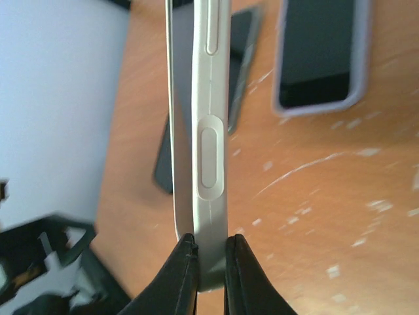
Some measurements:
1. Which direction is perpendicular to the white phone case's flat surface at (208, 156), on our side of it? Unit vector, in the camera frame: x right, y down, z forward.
x=0.10, y=0.12, z=-0.99
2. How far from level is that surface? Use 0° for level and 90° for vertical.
60 deg
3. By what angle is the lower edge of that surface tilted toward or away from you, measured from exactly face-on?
away by 7 deg
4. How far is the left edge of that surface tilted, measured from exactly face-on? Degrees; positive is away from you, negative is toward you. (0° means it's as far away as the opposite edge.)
-6
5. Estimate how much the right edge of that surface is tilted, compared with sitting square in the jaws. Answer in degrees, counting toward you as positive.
-7
